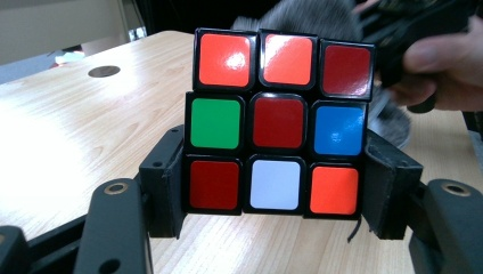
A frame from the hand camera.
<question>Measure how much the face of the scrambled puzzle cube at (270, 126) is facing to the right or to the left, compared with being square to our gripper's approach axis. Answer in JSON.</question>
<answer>{"direction": "none", "degrees": 0}</answer>
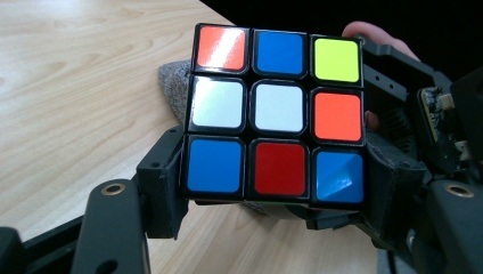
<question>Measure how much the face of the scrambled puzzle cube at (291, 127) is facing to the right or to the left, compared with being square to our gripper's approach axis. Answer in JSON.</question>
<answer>{"direction": "right", "degrees": 1}</answer>
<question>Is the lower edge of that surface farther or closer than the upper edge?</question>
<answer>closer</answer>
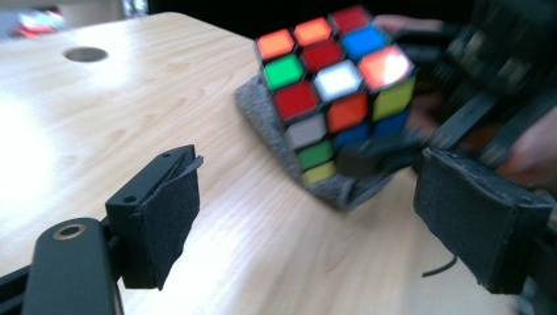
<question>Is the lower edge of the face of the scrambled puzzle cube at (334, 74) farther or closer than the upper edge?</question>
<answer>closer</answer>
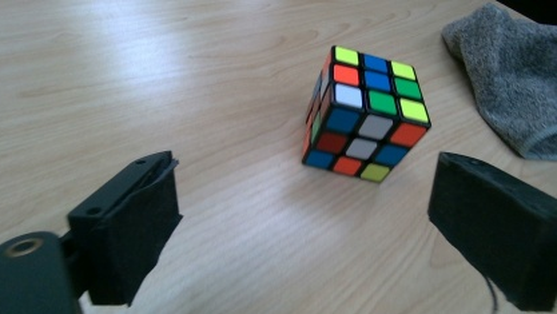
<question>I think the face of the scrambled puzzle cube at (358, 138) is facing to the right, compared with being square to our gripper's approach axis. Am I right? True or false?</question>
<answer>false</answer>
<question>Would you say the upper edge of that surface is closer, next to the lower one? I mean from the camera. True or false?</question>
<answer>true</answer>
